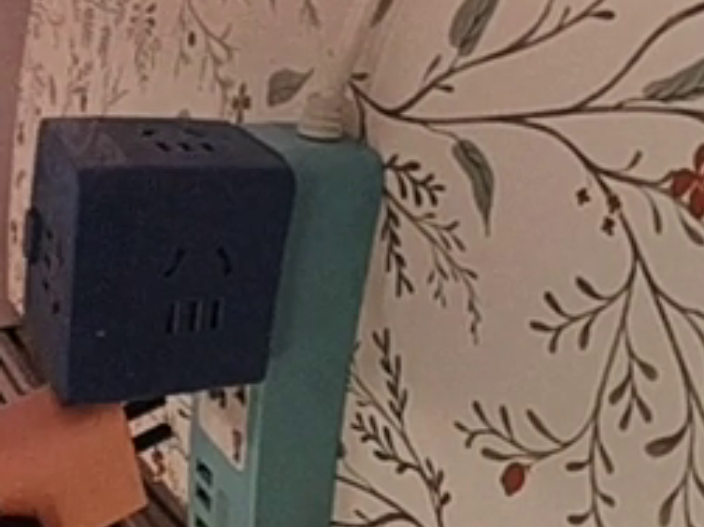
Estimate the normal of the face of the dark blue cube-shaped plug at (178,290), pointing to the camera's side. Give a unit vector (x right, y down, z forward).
[0.50, 0.40, -0.77]
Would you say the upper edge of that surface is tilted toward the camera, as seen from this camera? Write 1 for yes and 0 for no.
1
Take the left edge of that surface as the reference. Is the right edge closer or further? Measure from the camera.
Further.
